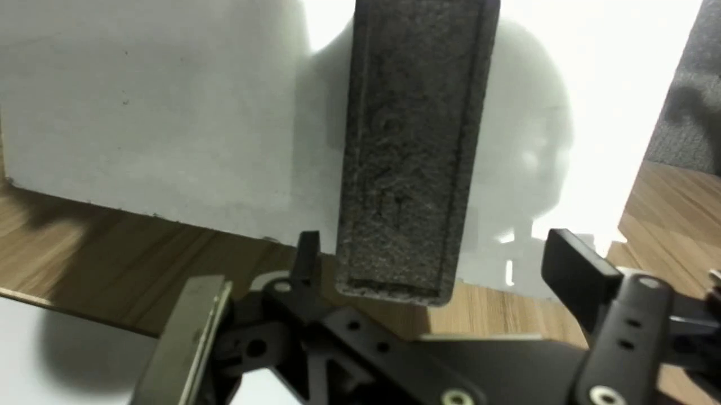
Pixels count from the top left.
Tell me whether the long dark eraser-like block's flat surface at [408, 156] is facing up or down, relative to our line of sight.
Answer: down
